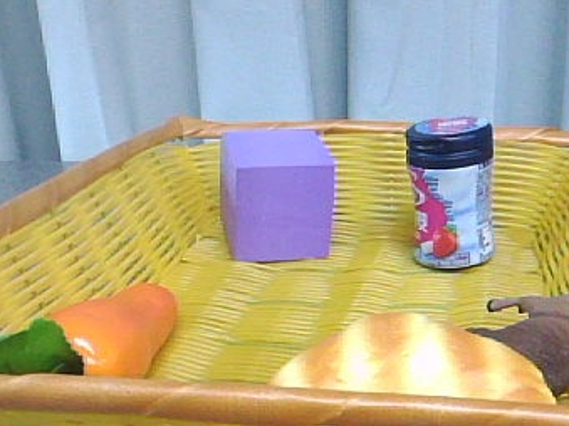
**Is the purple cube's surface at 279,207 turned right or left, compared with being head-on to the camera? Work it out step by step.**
Normal (right, down, forward): (0.14, 0.40, -0.91)
Result: right

